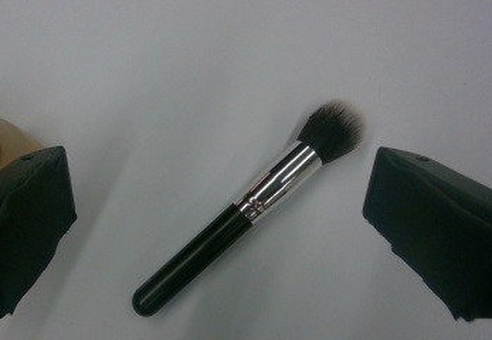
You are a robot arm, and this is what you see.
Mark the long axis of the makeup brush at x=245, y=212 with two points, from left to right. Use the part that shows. x=135, y=310 and x=356, y=110
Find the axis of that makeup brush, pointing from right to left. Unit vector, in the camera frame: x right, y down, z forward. (-0.73, 0.67, -0.11)
